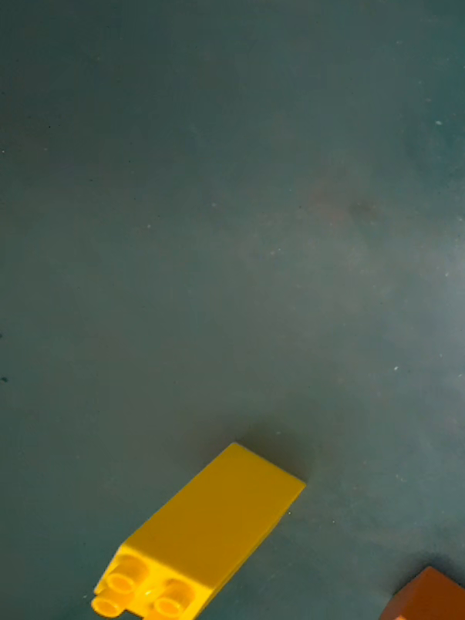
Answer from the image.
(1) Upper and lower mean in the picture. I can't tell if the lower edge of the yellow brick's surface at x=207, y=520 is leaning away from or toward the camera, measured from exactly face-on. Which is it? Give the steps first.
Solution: Normal (right, down, forward): x=0.20, y=-0.53, z=-0.82
Result: Toward the camera.
